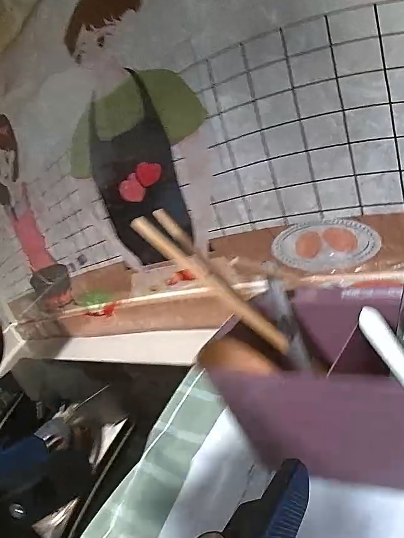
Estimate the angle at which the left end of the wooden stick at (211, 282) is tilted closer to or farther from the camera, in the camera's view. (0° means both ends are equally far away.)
3° farther

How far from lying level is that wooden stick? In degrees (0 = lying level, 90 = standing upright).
56°

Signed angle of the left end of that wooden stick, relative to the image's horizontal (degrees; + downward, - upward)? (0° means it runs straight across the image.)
-40

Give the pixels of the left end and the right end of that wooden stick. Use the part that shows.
(135, 217) and (290, 346)

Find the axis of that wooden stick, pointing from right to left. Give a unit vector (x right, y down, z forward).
(-0.77, -0.63, 0.09)

